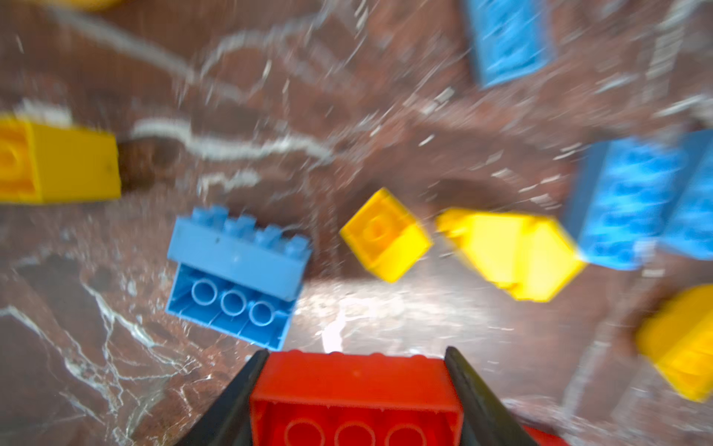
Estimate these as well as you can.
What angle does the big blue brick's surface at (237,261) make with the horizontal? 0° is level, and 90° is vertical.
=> 2 degrees
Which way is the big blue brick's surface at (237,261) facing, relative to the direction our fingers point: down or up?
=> up
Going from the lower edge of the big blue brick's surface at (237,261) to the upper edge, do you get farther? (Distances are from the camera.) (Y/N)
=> N
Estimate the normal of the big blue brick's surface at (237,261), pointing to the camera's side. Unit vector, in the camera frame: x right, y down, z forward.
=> x=0.05, y=0.11, z=-0.99
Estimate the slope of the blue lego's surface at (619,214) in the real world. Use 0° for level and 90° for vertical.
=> 3 degrees
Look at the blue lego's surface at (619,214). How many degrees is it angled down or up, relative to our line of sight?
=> down by 7 degrees
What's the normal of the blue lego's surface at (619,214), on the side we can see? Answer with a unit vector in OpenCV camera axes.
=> x=0.00, y=0.11, z=-0.99
